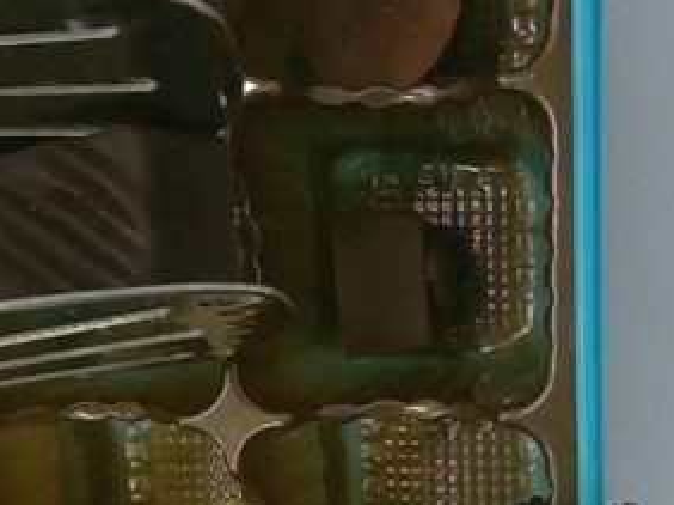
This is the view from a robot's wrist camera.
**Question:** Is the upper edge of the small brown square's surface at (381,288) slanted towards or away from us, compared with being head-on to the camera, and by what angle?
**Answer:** 3° towards

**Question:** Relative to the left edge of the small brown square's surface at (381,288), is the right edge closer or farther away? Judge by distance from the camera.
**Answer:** Closer

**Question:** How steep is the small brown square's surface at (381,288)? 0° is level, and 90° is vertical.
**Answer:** 4°

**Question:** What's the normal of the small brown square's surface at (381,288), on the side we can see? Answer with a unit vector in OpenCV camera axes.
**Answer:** (-0.25, 0.02, -0.97)

